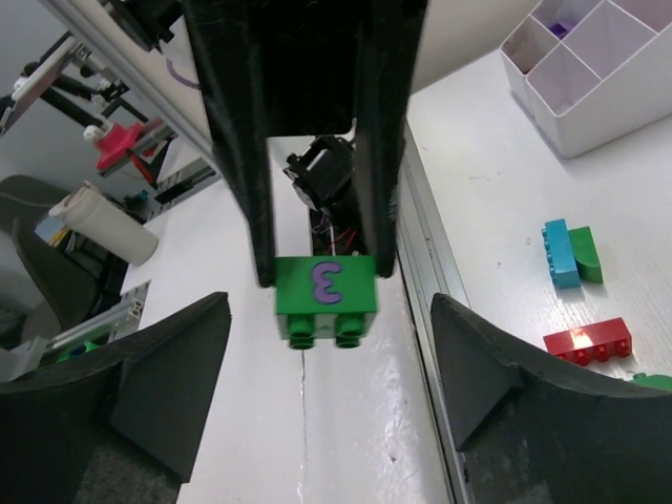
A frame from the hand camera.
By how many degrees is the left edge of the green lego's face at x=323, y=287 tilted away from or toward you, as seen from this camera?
Toward me by 1 degree

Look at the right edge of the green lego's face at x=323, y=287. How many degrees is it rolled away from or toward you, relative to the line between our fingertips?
Away from me by 4 degrees

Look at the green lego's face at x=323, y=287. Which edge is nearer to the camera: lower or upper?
The lower edge

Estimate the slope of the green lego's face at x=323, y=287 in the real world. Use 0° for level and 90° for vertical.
37 degrees

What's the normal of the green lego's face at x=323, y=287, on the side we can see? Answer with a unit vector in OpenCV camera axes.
x=0.05, y=-0.36, z=-0.93

